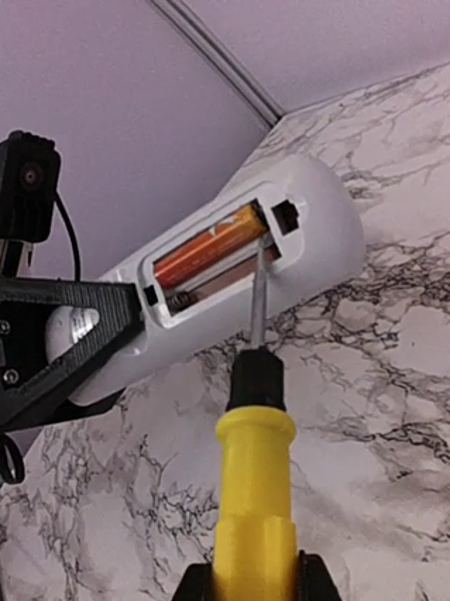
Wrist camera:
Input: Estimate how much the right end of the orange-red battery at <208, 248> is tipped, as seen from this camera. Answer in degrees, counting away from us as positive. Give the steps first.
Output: Ends: right <260, 217>; left <157, 280>
Axis, left to right (right, down, forward): [0.80, -0.44, -0.41]
Result: -23
